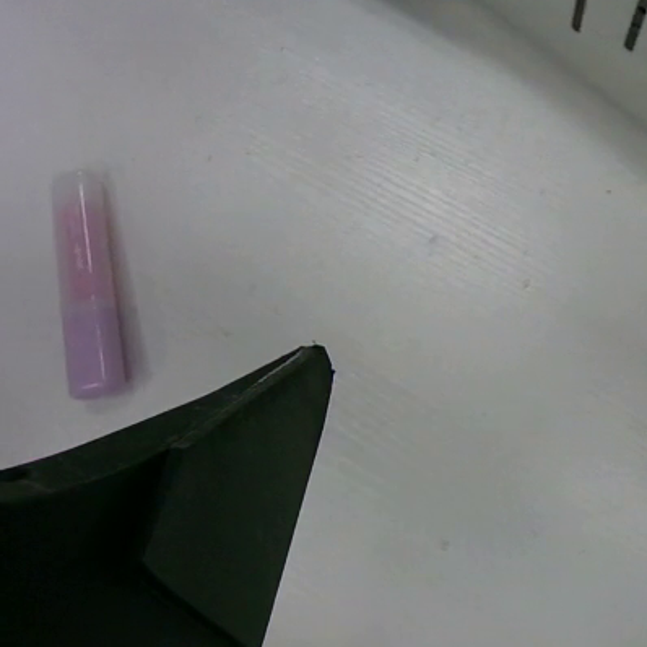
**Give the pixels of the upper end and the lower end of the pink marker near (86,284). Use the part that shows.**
(72,171) and (100,396)

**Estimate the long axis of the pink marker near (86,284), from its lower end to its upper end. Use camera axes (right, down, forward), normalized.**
x=-0.24, y=-0.91, z=0.33

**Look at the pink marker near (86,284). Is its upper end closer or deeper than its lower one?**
Deeper.

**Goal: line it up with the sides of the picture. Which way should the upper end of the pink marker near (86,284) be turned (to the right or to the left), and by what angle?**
Turn it right by 7 deg.

